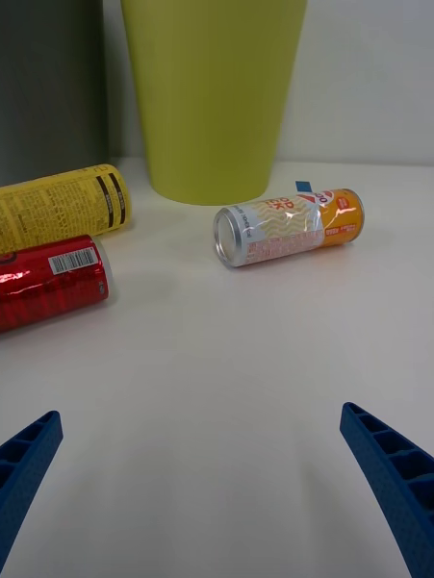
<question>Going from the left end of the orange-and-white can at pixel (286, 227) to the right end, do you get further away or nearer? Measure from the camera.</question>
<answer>further away</answer>
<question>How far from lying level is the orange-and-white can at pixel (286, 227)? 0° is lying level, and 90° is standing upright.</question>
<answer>1°</answer>
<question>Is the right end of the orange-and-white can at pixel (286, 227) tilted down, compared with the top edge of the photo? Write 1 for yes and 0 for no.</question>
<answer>0</answer>
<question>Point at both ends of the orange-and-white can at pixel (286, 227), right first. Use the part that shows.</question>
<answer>(363, 211) and (215, 242)</answer>
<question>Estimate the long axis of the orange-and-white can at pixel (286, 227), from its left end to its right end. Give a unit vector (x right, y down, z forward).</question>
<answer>x=0.91, y=-0.23, z=0.33</answer>
